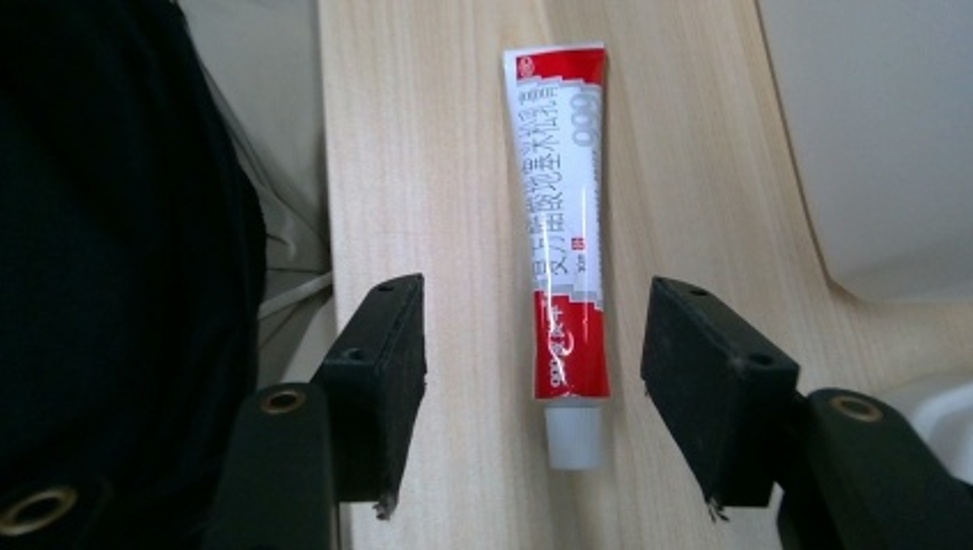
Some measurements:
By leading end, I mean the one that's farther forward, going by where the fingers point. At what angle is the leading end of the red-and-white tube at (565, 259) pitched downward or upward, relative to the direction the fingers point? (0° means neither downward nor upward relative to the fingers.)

Up by 56 degrees

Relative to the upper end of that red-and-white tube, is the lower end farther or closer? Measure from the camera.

Closer

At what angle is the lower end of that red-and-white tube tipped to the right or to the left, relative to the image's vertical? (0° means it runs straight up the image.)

Right by 2 degrees

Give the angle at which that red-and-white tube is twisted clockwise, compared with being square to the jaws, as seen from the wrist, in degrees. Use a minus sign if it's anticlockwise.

0

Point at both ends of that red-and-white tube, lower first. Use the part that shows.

(574, 468) and (556, 45)

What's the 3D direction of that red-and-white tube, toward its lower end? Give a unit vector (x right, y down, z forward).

x=-0.01, y=0.96, z=-0.29

